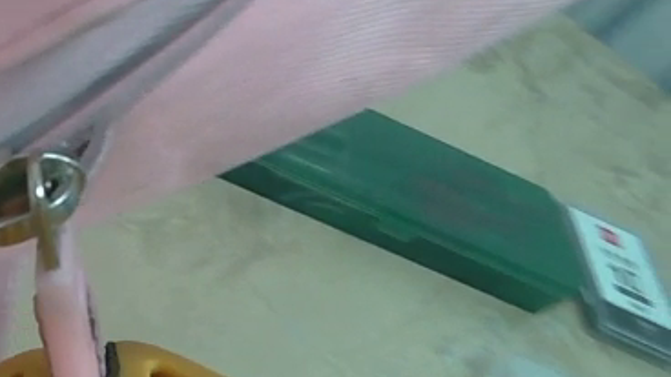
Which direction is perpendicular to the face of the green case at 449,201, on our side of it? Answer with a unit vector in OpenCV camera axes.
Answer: [0.57, -0.55, -0.61]
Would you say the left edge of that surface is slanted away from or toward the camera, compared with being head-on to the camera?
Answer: toward the camera
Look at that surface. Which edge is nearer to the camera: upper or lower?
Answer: the lower edge
